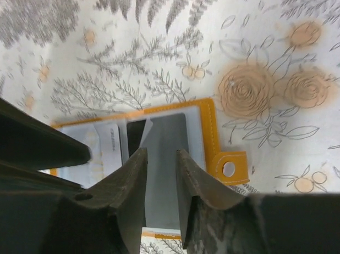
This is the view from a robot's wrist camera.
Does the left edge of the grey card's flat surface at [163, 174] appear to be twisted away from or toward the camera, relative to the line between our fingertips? away
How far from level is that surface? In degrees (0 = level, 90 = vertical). 4 degrees
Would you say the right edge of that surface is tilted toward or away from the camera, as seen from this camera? toward
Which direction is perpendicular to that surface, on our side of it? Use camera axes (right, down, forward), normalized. (-0.35, -0.06, -0.93)
